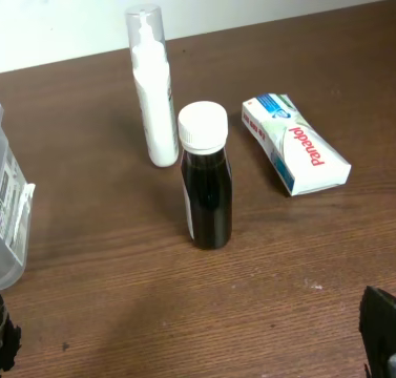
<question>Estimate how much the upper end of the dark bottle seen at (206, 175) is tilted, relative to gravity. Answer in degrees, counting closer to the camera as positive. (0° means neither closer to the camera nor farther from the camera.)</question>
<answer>-8</answer>
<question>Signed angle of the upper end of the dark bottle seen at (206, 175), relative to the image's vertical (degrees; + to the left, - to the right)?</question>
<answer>4</answer>
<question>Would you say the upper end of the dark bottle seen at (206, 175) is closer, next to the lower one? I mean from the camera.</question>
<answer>yes</answer>
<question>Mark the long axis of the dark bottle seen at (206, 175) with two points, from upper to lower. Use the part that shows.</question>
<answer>(200, 101) and (212, 248)</answer>
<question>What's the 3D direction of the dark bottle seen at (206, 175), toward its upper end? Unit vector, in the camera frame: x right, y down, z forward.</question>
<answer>x=-0.08, y=-0.80, z=-0.60</answer>
